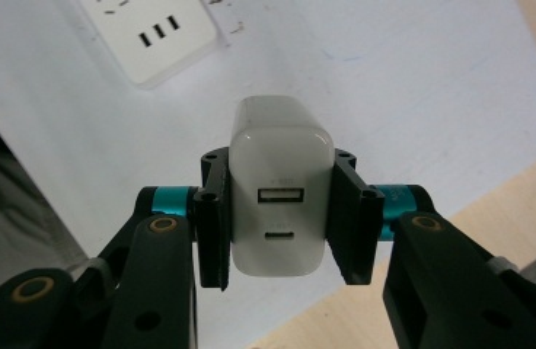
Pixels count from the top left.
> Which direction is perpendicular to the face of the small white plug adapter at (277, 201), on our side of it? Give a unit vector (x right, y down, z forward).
[0.09, 0.34, -0.94]
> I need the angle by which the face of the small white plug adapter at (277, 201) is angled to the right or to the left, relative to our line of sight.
7° to the right
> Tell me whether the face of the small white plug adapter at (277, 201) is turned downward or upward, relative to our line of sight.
Downward
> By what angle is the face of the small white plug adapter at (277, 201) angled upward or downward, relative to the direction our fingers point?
2° downward
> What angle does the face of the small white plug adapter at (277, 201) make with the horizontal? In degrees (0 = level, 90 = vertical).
15°
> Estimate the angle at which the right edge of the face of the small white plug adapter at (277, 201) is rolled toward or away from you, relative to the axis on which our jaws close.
1° away from me
